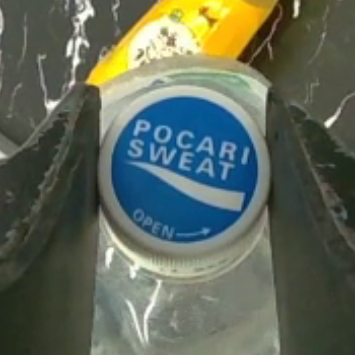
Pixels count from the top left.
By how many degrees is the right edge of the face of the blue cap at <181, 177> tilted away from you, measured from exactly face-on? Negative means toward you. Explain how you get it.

Normal (right, down, forward): x=0.09, y=-0.14, z=-0.99
Result: 5

